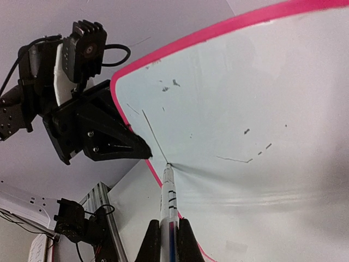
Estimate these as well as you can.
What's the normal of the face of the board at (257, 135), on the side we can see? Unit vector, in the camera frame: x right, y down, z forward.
(-0.60, 0.51, -0.61)
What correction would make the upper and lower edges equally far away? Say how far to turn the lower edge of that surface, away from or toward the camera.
turn it toward the camera by 34 degrees
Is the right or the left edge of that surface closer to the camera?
the right edge
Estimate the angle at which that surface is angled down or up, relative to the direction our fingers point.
down by 14 degrees
